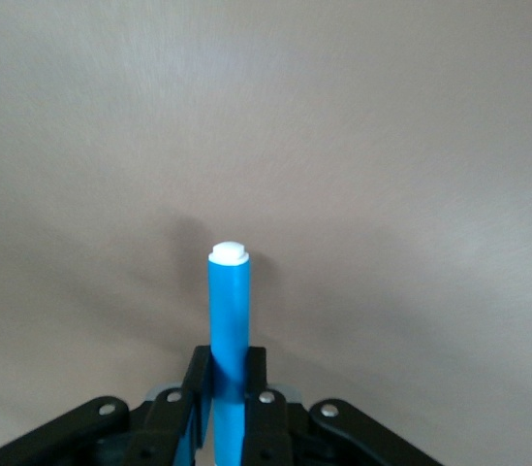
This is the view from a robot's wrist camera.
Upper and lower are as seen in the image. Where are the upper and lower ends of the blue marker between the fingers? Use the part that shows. column 228, row 242 and column 228, row 465
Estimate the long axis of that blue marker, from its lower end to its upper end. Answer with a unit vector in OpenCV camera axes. [0.03, -0.96, -0.27]
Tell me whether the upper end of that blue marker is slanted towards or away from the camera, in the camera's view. Towards.
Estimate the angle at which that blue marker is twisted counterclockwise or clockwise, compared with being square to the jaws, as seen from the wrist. 2° clockwise.
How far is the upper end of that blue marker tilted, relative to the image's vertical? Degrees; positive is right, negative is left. 0
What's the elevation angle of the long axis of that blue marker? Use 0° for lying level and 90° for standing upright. 6°.
